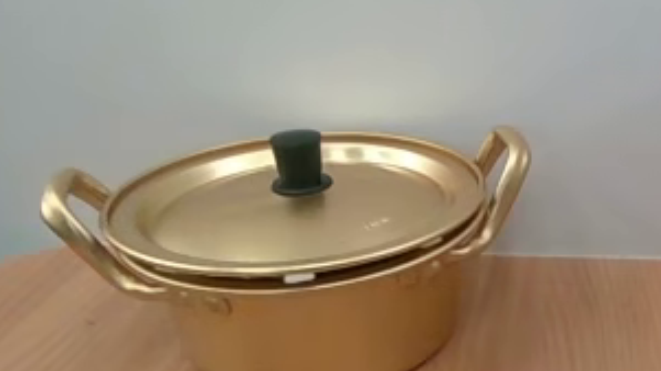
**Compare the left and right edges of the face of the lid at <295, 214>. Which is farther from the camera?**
left

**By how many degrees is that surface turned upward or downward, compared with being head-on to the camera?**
up by 67 degrees

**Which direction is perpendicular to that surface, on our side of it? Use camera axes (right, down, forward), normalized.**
[-0.11, -0.92, -0.36]

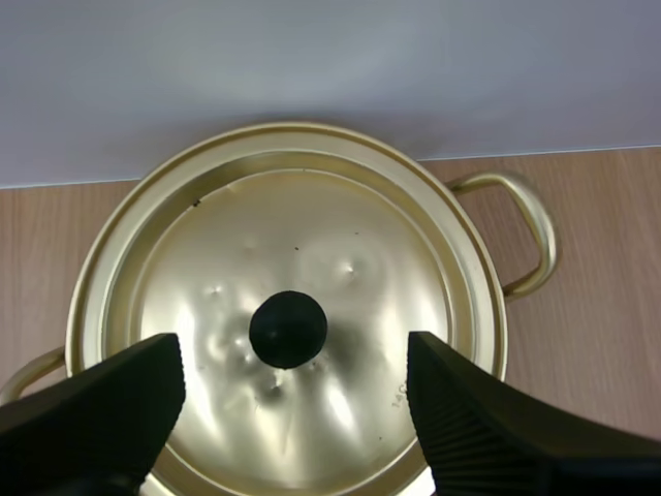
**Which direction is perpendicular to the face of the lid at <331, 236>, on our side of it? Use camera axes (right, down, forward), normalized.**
[0.00, -0.14, -0.99]

